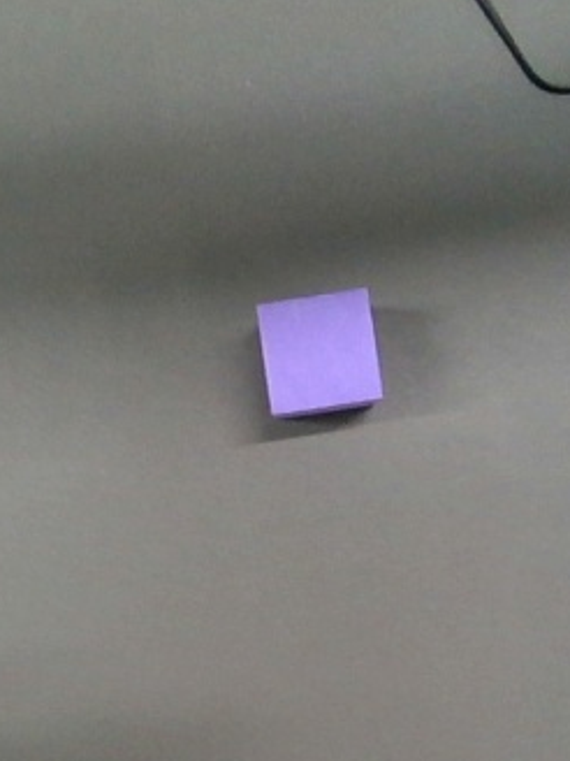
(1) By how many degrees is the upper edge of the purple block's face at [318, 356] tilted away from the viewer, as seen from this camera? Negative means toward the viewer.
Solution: 8
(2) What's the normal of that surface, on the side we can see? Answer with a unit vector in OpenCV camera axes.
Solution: (-0.02, -0.11, -0.99)
